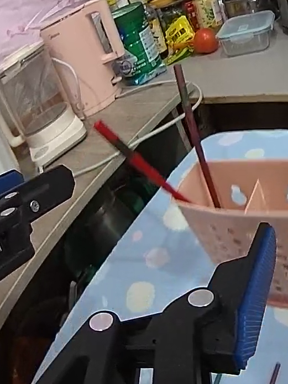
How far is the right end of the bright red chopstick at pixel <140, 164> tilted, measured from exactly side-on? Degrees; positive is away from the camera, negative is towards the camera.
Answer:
31
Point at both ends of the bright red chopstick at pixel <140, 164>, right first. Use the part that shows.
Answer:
<188, 204> and <95, 122>
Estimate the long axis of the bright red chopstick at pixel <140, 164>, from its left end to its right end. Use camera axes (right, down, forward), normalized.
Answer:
[0.67, 0.50, 0.55]
